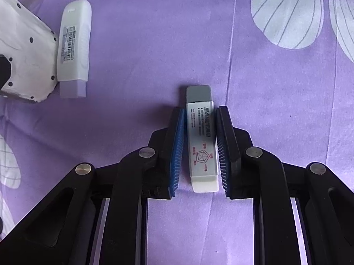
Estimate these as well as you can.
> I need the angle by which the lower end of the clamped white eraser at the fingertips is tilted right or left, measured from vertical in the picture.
2 degrees right
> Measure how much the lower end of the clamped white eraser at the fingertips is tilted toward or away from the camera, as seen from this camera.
4 degrees away
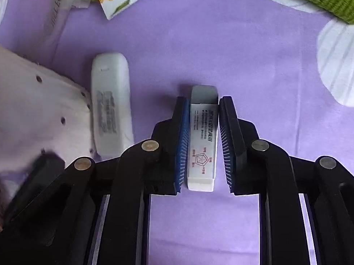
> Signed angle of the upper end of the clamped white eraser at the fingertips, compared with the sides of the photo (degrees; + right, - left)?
3
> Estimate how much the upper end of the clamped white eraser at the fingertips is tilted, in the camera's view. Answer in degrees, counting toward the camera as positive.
1
